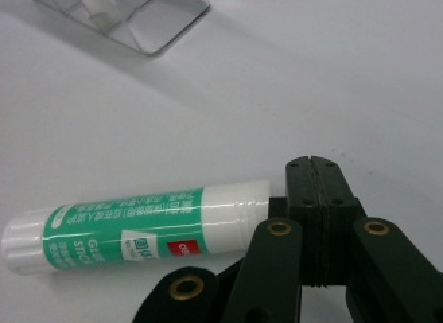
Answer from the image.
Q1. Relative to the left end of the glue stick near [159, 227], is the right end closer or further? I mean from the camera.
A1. Closer

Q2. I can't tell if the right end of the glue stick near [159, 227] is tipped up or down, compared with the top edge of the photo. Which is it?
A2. Up

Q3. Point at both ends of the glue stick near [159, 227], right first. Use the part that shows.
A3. [272, 210] and [1, 250]

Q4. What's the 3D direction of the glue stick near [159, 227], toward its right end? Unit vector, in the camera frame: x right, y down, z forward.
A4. [0.97, -0.14, -0.18]

